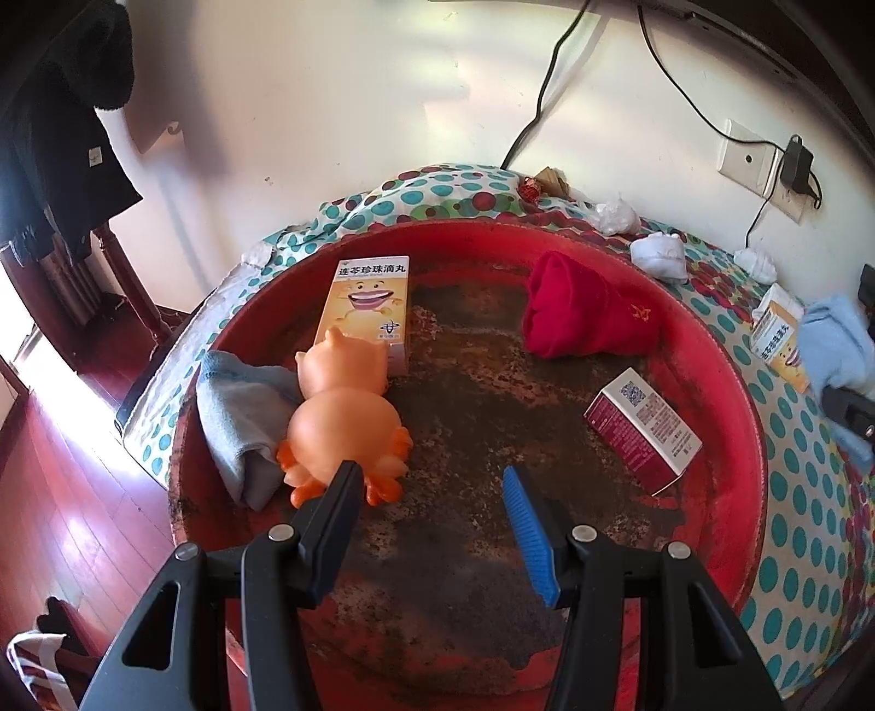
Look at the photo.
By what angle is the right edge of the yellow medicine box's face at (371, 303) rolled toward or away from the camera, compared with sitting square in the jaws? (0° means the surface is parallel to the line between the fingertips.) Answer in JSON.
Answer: {"direction": "toward", "degrees": 2}
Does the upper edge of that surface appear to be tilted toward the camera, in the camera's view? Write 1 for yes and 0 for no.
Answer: 0
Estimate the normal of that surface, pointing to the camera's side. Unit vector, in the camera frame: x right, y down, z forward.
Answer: [0.00, -0.65, -0.76]
